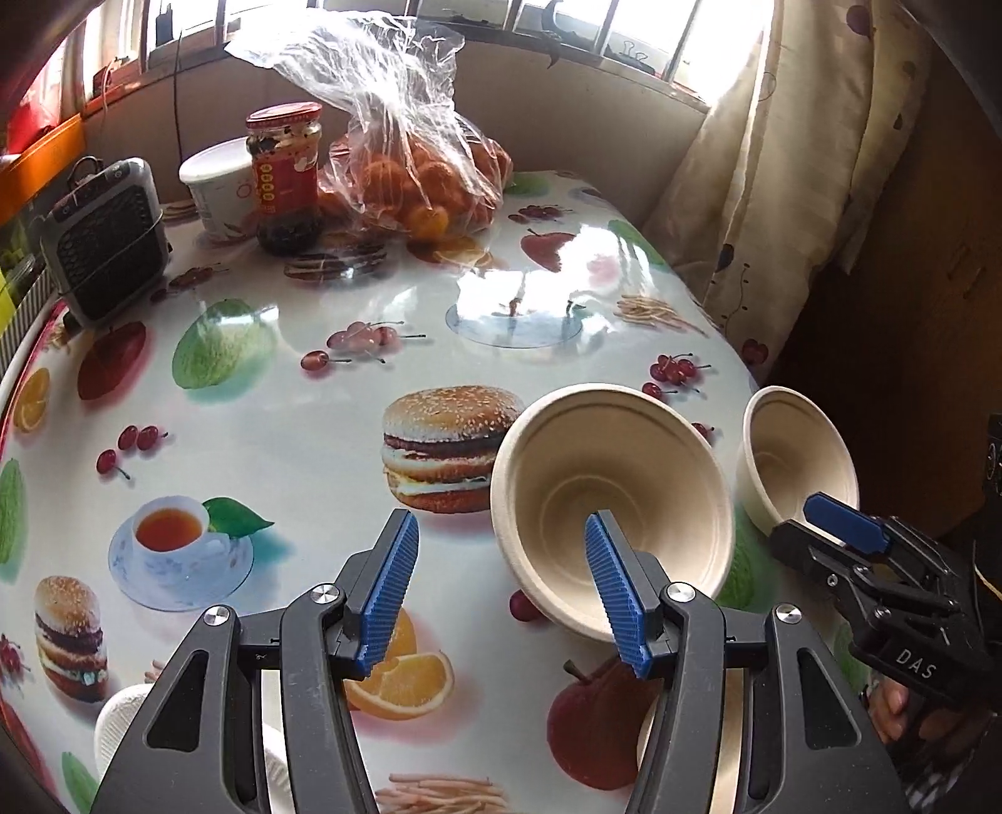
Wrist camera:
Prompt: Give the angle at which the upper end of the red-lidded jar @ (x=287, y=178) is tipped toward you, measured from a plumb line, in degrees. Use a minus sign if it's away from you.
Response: -1

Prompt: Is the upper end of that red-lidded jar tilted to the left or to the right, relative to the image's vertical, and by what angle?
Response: to the right by 1°

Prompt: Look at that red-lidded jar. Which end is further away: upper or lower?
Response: the lower end

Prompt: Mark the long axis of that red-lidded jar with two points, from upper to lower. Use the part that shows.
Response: (x=291, y=102) and (x=289, y=254)

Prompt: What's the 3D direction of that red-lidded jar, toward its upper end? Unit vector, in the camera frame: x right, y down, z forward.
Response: (0.27, -0.60, -0.76)

